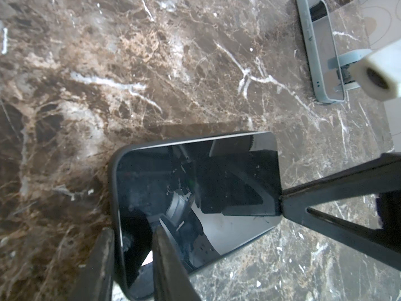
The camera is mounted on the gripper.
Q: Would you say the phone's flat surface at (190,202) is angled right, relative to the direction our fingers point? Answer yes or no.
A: yes
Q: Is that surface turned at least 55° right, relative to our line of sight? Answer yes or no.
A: no
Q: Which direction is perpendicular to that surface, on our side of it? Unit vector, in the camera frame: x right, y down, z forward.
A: [0.73, -0.03, -0.68]
